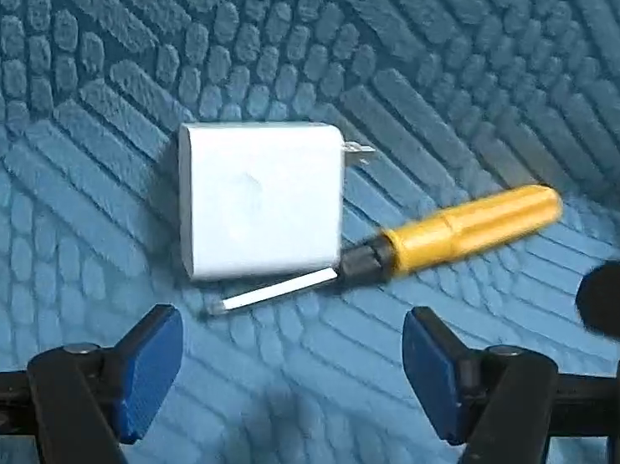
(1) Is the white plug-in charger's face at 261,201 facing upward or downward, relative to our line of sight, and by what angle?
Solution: 9° downward
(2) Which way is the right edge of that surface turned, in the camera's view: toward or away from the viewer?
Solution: away from the viewer
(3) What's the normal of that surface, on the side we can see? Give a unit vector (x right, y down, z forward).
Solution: [0.34, 0.20, -0.92]
